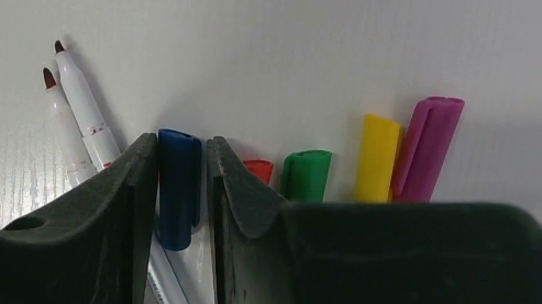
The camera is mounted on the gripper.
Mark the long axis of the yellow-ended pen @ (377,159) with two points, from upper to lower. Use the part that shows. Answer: (383,116) and (371,203)
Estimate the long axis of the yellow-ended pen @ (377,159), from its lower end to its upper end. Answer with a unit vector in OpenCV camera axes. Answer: (0.10, -0.96, -0.27)
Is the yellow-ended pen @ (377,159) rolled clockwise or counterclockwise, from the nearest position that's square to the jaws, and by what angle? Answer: 4 degrees CW
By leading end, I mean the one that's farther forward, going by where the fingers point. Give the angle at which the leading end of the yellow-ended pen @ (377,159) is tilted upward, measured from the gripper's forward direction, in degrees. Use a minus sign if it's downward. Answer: 48
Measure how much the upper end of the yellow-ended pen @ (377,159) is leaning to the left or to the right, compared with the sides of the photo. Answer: 8 degrees right
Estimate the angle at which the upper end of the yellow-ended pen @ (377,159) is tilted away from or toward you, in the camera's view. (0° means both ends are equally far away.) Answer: 15 degrees toward
